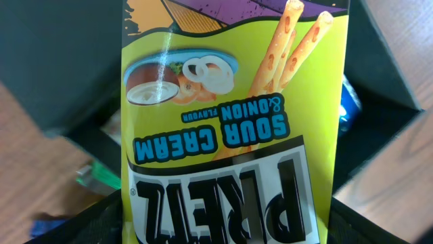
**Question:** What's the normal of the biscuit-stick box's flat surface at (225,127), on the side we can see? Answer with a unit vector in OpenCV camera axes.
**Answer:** x=-0.03, y=0.01, z=-1.00

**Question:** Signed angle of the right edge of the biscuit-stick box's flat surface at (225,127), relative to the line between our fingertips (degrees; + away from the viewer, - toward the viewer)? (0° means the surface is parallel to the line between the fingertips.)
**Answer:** -2

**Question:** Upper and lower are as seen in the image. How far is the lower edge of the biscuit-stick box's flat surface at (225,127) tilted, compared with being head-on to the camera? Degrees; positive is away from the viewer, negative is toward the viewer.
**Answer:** 2

